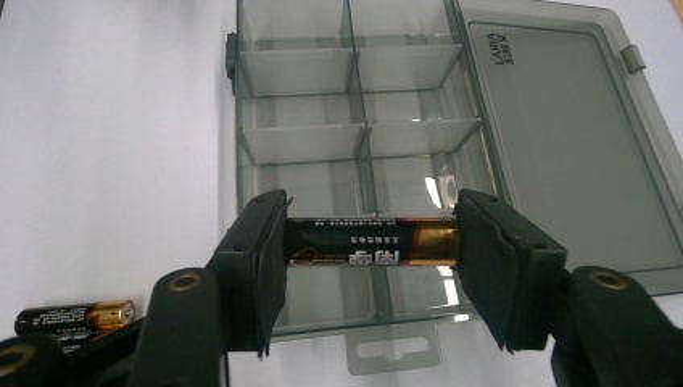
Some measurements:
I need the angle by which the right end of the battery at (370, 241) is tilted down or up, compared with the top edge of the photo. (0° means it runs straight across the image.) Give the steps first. Ends: right (459, 243); left (284, 240)
Result: 1° down
